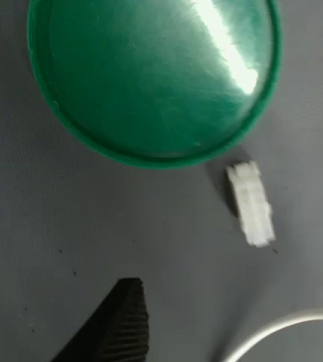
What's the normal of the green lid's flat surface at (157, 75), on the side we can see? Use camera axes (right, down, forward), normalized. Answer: (-0.05, 0.29, -0.95)
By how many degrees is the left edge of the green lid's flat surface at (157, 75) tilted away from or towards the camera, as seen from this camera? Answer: away by 3°
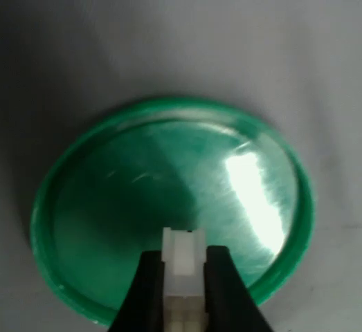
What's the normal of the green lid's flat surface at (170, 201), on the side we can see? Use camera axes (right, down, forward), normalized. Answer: (0.11, 0.48, -0.87)
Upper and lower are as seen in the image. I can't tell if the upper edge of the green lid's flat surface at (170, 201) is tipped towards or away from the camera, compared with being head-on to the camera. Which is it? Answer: towards
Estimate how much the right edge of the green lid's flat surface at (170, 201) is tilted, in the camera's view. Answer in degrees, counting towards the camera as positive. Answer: -6
